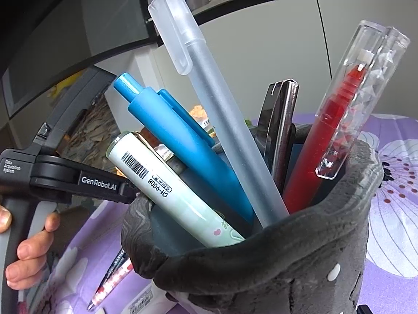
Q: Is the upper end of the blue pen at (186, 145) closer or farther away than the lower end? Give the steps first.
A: Ends: upper (119, 76); lower (256, 216)
Axis, lower to upper (right, down, forward): [-0.67, -0.71, -0.22]
Result: closer
